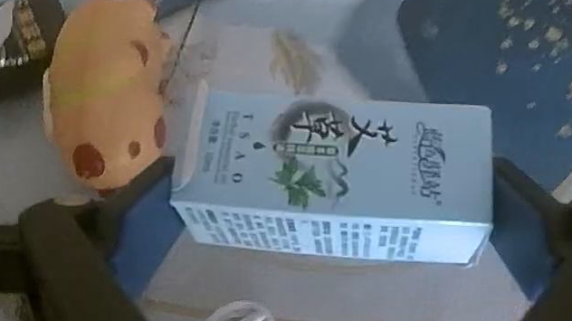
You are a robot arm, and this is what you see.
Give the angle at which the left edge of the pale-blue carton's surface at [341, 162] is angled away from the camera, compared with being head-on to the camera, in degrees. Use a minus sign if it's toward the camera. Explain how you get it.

Normal (right, down, forward): [-0.07, -0.44, -0.89]
Result: 0

